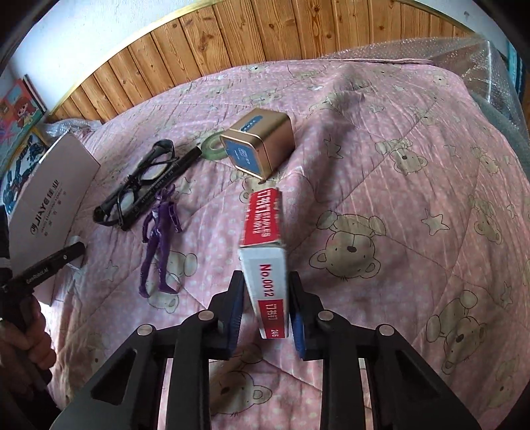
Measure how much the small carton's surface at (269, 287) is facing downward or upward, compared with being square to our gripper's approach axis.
16° down

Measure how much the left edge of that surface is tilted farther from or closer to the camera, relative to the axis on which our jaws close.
2° farther

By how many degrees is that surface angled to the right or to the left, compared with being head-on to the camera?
2° left

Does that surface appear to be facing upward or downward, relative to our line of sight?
down

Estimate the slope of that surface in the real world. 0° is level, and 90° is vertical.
60°

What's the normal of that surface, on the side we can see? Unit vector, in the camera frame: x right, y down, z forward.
[-0.04, 0.47, -0.88]

